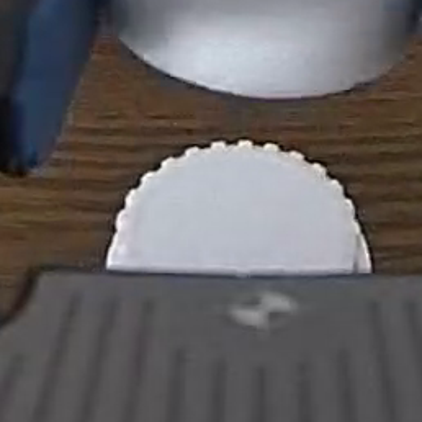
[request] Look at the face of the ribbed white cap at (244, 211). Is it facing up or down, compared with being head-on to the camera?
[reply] up
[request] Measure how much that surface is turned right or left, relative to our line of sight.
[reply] 1 degree left
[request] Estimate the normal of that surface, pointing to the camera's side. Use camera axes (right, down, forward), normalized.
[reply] [-0.03, -0.48, -0.87]
